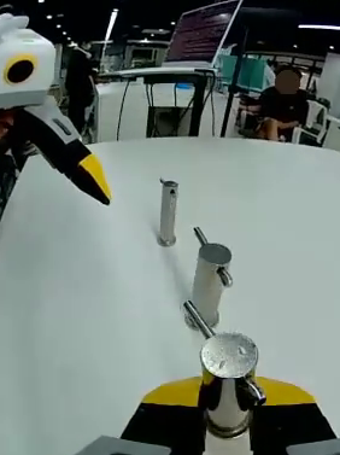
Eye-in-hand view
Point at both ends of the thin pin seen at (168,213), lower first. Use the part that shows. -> (166,245) and (170,180)
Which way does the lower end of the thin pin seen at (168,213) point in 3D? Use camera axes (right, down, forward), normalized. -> [-0.06, 0.82, 0.58]
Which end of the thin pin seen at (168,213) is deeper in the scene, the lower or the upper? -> The lower end.
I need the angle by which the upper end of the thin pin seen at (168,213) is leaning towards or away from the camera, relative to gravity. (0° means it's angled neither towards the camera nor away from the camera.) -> 0 degrees.
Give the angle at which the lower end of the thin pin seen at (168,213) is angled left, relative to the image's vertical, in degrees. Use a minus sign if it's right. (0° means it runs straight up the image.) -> 4
